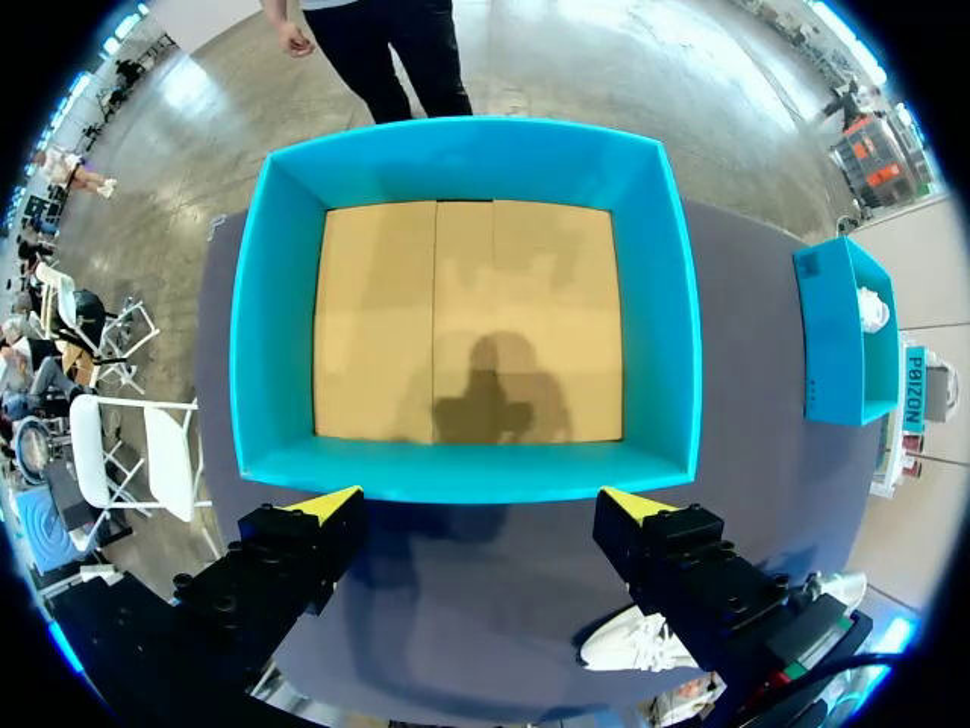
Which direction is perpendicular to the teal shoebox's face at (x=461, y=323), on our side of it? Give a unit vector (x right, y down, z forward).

x=0.02, y=-0.02, z=-1.00

